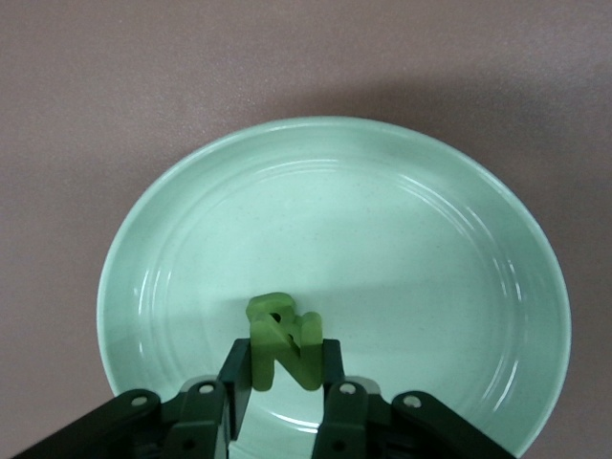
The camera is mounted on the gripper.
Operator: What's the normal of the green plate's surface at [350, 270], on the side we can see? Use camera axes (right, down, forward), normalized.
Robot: [-0.09, 0.29, -0.95]
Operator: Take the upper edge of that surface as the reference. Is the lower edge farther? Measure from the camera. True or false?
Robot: True
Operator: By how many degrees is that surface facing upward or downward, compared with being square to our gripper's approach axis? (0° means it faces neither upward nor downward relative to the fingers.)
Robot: Down by 12 degrees
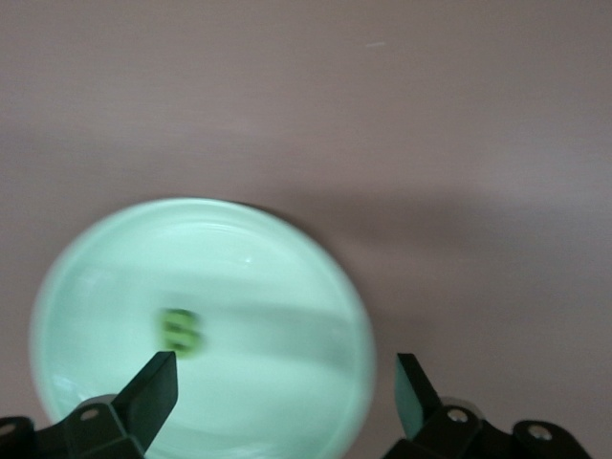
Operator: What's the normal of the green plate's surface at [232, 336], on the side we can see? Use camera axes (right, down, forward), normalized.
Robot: [-0.01, 0.15, -0.99]
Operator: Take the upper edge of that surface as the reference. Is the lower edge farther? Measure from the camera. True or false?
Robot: True
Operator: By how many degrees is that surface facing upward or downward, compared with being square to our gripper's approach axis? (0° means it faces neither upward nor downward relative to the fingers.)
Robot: Down by 4 degrees
